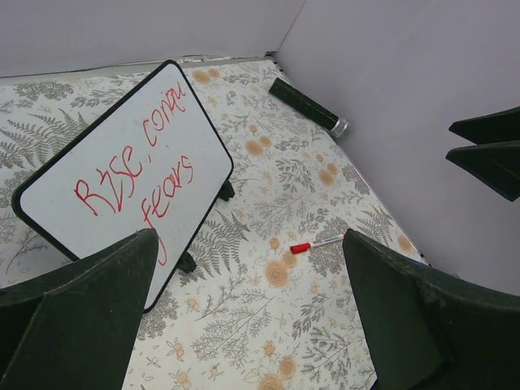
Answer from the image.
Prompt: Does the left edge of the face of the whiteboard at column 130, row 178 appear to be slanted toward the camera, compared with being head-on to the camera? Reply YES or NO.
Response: YES

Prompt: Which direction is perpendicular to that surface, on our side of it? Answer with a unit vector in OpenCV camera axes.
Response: (0.86, -0.05, -0.51)

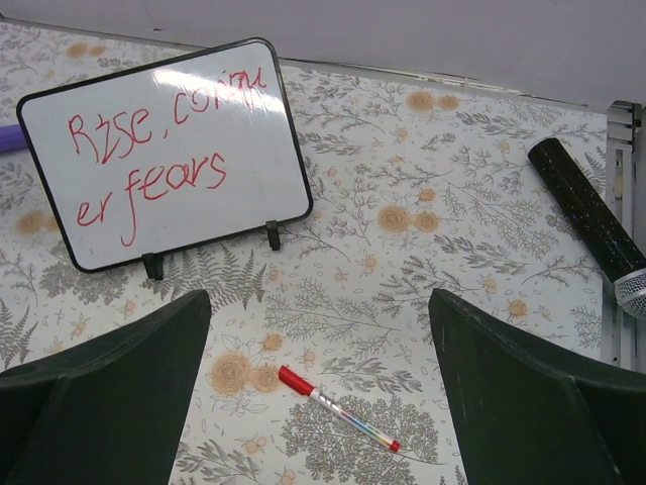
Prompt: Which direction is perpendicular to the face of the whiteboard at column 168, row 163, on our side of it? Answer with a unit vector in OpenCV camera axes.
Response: (0.05, 0.18, -0.98)

